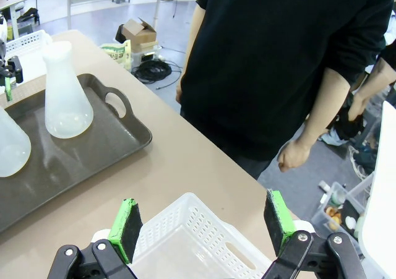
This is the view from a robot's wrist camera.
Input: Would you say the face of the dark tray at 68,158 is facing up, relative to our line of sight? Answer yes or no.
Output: yes
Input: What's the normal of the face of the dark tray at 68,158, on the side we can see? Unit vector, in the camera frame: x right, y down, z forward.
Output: x=0.19, y=-0.66, z=-0.73
